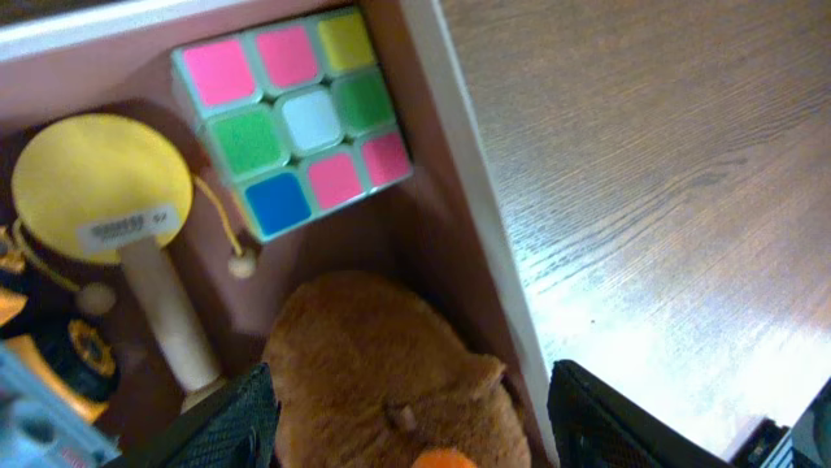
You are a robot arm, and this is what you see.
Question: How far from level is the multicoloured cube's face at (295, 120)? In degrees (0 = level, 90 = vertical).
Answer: 1 degree.

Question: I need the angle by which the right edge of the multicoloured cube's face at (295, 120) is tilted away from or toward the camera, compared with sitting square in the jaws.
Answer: Away from the camera by 29 degrees.

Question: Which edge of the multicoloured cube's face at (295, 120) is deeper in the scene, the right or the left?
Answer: The right edge.

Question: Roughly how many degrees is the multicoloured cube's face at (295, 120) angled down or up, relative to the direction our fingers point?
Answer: Up by 17 degrees.

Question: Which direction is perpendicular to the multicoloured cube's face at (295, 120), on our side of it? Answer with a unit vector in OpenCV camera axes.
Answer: (0.47, 0.14, -0.87)

